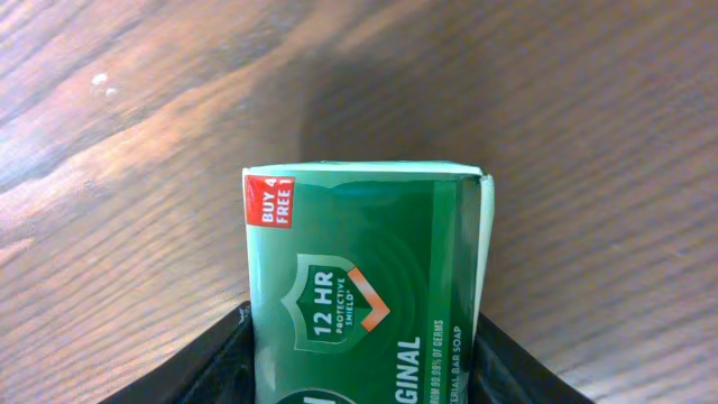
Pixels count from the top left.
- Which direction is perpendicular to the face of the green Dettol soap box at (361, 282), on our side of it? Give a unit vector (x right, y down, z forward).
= (-0.15, 0.07, -0.99)
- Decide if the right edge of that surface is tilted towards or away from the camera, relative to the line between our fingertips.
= towards the camera
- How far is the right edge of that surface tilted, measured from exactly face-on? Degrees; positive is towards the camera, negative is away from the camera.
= 9
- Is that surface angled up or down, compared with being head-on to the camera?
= down
